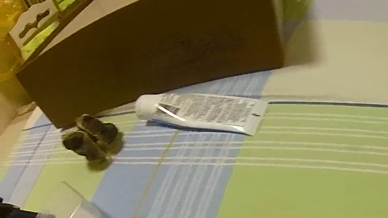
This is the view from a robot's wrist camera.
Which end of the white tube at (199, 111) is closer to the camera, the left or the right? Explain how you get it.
Ends: left (135, 108); right (264, 118)
Axis, right to left (right, down, forward): x=-0.90, y=-0.10, z=0.43
Result: Right
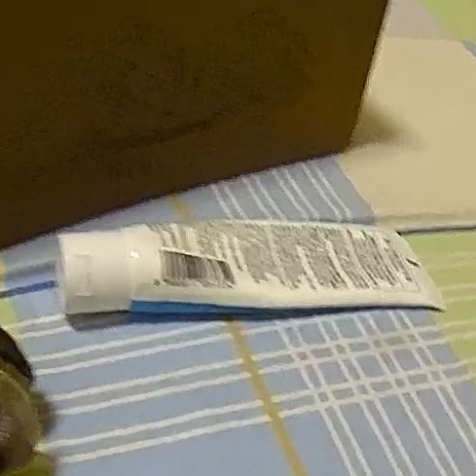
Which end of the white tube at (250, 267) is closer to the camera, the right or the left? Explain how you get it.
Ends: left (59, 277); right (441, 270)
Axis, right to left (right, down, forward): x=-0.91, y=0.02, z=-0.42
Result: Left
